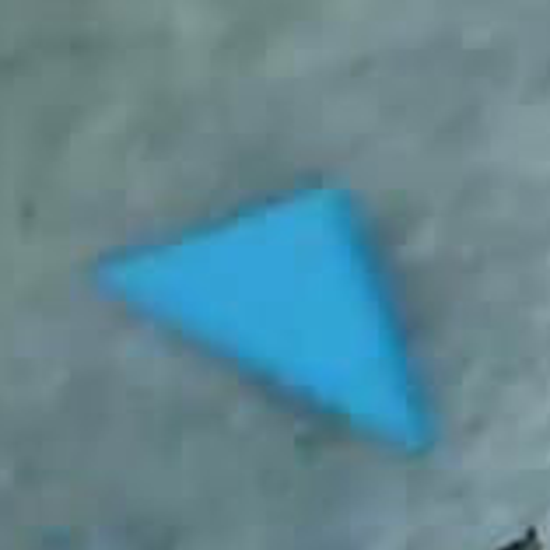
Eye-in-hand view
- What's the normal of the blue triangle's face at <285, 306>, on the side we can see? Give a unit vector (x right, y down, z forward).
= [-0.36, 0.05, -0.93]
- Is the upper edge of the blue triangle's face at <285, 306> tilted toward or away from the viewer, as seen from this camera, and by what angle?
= 4° toward the viewer.
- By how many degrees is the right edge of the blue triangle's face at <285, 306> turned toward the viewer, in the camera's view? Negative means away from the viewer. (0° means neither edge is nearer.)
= 21
